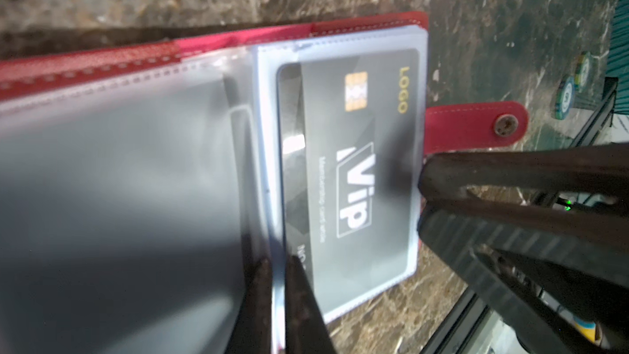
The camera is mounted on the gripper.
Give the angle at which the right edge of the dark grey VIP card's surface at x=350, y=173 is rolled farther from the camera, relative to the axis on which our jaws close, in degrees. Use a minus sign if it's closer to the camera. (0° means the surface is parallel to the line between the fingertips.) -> 26
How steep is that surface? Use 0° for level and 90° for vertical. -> 8 degrees
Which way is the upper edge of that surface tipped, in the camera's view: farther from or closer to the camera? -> closer
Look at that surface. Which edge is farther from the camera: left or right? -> right
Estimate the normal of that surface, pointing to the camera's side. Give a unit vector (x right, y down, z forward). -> (0.55, 0.38, -0.75)
